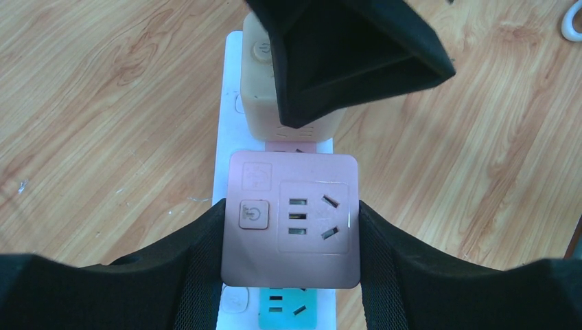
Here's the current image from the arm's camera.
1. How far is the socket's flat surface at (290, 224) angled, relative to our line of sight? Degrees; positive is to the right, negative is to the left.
1
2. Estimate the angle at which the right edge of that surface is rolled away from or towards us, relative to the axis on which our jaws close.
2° away
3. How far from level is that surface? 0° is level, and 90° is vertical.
2°
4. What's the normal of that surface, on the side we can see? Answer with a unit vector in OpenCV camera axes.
x=0.02, y=-0.27, z=-0.96
